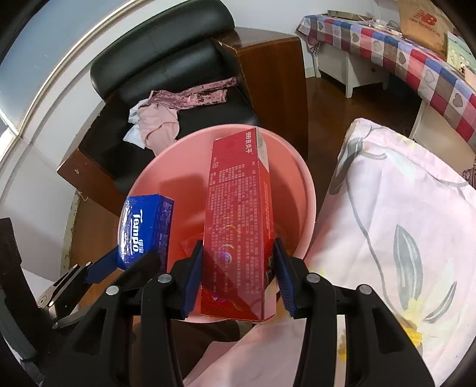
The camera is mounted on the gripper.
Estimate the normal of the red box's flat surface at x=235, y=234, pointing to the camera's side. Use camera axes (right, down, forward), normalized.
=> x=-0.41, y=-0.43, z=-0.80
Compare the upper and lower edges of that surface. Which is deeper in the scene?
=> the upper edge
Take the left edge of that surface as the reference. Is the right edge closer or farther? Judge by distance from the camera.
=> closer
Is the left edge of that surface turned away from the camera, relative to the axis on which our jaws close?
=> yes
